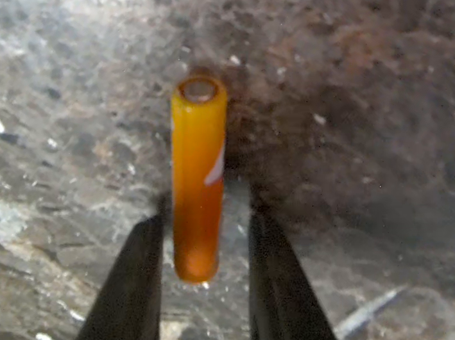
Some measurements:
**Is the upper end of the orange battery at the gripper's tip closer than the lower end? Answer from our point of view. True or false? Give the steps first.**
Ends: upper (201,75); lower (193,282)
Axis, lower to upper (right, down, forward): x=0.06, y=-0.74, z=-0.67
Result: True

